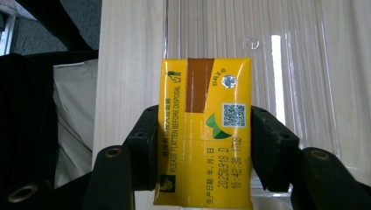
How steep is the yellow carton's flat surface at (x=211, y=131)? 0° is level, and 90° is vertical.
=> 6 deg
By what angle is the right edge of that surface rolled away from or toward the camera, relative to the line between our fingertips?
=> 4 deg toward the camera
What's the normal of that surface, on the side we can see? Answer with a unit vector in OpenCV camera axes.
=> x=-0.06, y=-0.06, z=-1.00
